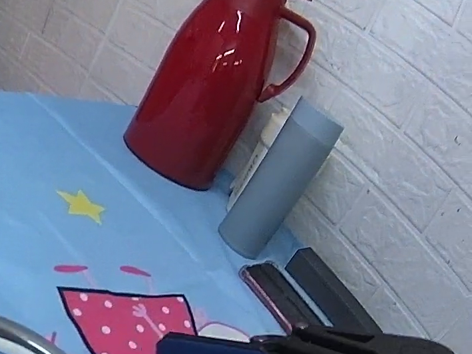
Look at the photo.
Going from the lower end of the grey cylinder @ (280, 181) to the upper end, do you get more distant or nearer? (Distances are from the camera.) nearer
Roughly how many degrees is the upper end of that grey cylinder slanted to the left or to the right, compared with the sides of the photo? 33 degrees right
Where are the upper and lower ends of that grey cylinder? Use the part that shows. (322, 110) and (233, 249)
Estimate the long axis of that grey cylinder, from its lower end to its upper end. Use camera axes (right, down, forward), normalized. (0.53, -0.80, -0.29)
